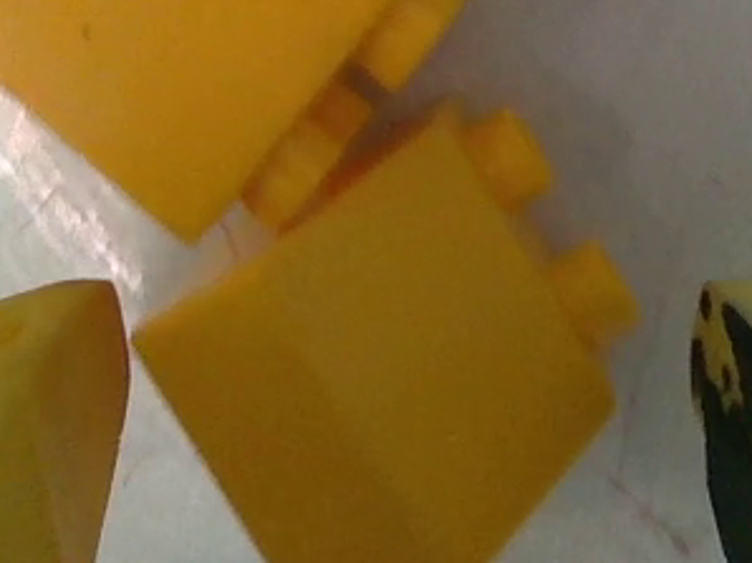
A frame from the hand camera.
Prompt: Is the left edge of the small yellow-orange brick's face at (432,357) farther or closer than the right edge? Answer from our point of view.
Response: closer

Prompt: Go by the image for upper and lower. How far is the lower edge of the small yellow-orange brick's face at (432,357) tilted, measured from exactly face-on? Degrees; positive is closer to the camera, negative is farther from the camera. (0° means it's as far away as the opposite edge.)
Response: 1

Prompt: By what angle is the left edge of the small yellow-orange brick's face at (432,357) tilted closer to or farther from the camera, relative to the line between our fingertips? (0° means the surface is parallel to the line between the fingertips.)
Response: 32° closer to the camera

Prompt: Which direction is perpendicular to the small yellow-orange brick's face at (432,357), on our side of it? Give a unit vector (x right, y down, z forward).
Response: (0.51, -0.06, -0.86)

